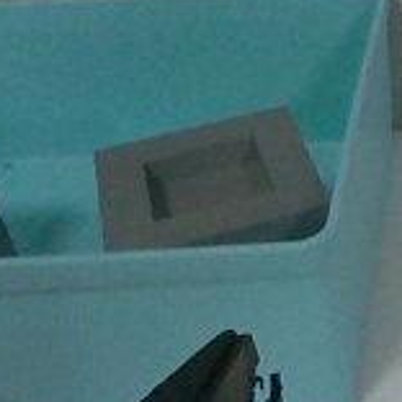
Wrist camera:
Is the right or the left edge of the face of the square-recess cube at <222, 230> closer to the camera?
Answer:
The right edge.
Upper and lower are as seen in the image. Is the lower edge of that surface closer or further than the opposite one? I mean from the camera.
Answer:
Closer.
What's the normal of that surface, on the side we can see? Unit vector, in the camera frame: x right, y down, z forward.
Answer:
[-0.22, -0.80, -0.55]
